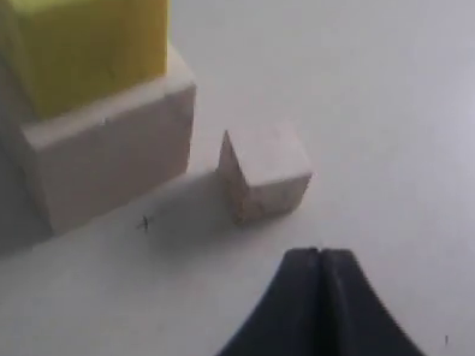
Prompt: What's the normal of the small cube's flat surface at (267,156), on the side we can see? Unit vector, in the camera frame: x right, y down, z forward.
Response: (0.16, -0.50, -0.85)

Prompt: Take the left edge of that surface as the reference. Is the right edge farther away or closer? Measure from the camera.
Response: Farther away

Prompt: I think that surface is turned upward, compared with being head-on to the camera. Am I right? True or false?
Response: True

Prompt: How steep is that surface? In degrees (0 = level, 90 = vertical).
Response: 1 degree

